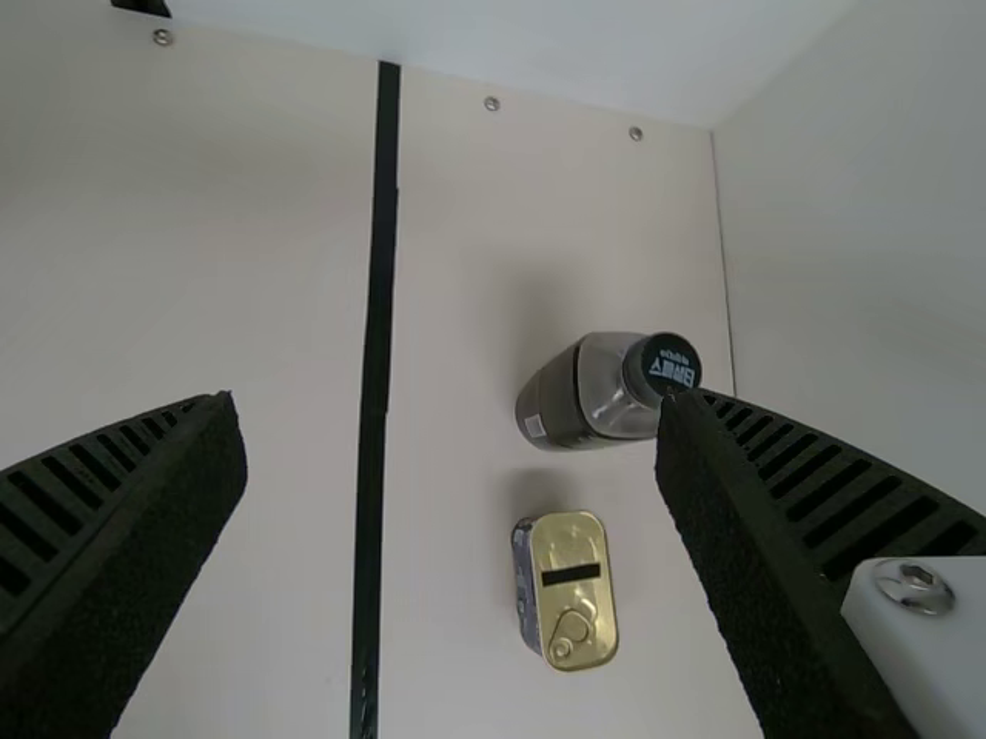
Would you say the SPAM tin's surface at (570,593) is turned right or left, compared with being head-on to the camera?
right
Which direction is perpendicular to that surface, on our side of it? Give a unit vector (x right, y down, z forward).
(0.27, -0.22, -0.94)
